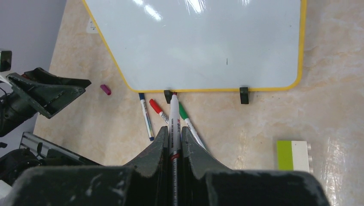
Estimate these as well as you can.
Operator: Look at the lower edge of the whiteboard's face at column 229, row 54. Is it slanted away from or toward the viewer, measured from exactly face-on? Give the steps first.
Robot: Normal (right, down, forward): (-0.41, 0.61, -0.68)
Result: Away from the viewer.
